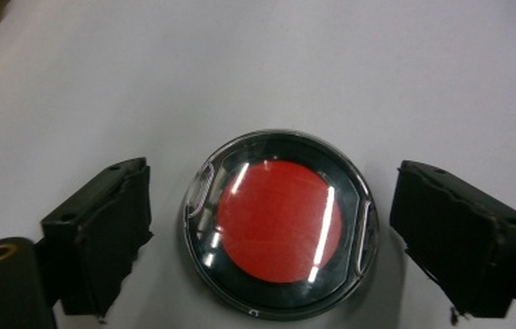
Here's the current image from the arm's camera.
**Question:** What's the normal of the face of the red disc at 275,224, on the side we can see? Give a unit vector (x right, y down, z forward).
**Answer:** (0.05, -0.39, -0.92)

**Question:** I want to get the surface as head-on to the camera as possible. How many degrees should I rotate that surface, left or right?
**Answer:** Turn it left by 6 deg.

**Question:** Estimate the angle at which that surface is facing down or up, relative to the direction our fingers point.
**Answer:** Up by 41 deg.

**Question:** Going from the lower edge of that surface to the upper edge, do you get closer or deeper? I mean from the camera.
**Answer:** Deeper.

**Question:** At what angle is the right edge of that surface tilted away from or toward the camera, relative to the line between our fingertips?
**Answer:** 0 deg.

